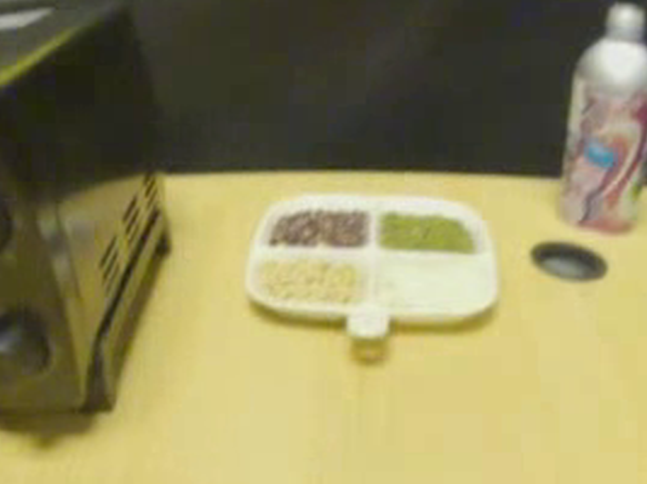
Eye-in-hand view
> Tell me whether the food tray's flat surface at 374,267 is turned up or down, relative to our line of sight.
up
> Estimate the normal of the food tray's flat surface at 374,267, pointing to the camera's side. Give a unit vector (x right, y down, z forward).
x=-0.04, y=-0.88, z=-0.48
